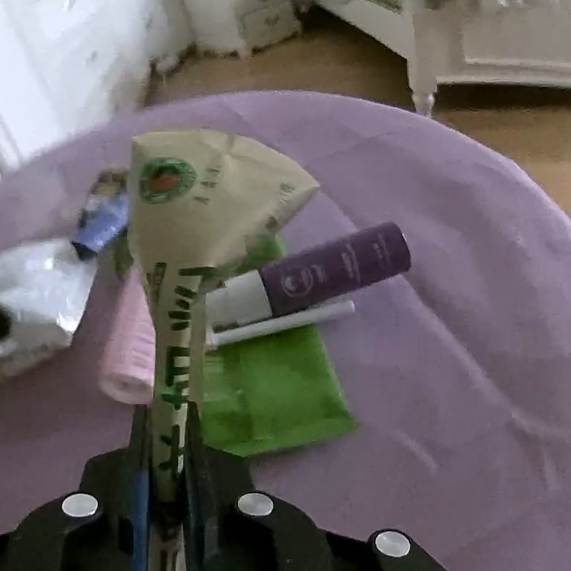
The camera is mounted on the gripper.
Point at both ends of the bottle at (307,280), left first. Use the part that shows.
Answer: (207,316) and (406,243)
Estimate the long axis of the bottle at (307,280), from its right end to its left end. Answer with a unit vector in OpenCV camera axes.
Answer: [-0.94, 0.34, -0.01]
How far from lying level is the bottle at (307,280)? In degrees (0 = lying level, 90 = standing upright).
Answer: 7 degrees
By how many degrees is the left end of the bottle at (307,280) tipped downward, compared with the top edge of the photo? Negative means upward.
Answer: 20
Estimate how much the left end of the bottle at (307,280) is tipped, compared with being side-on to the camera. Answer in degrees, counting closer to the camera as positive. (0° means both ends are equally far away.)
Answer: 3
